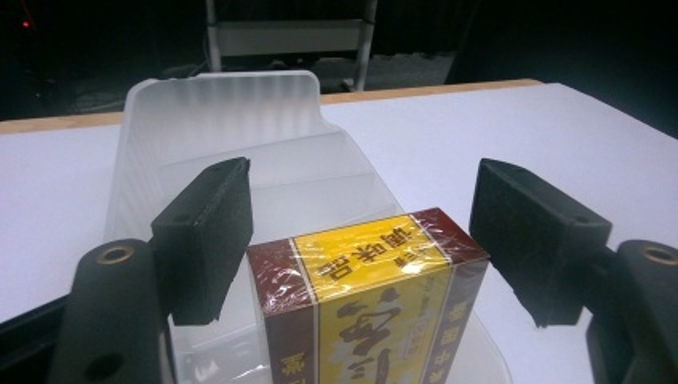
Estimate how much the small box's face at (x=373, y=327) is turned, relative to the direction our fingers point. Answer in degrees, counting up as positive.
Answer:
-11
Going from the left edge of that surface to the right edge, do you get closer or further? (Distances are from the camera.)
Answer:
Further
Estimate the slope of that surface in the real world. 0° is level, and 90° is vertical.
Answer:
77 degrees
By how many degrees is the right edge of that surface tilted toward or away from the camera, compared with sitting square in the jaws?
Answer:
Away from the camera by 18 degrees
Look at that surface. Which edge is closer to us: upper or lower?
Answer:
The upper edge
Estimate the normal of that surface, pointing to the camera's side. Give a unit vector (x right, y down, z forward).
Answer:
[0.31, 0.45, -0.84]
